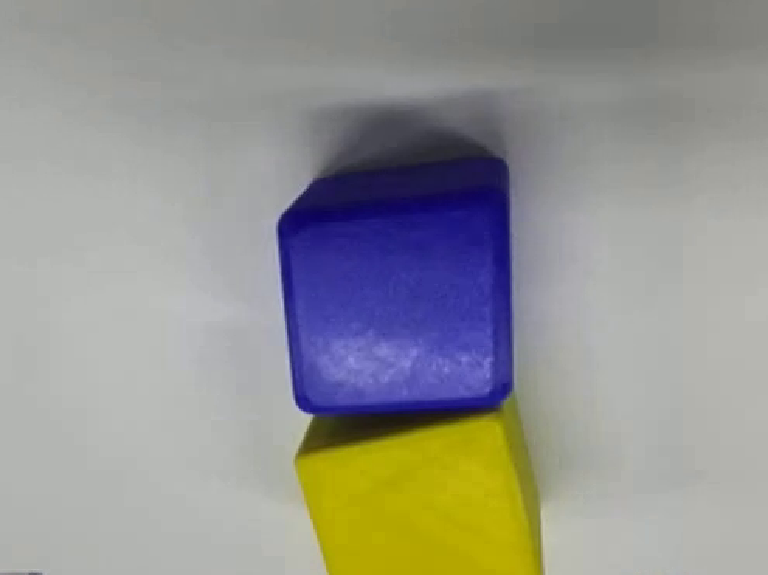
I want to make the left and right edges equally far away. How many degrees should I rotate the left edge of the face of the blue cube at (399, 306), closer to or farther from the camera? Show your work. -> Normal (right, down, forward): x=-0.08, y=0.27, z=-0.96
Result: Turn it closer to the camera by 4°.
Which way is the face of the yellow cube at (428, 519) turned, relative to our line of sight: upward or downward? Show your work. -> Normal (right, down, forward): x=-0.09, y=0.27, z=-0.96
Result: Downward.
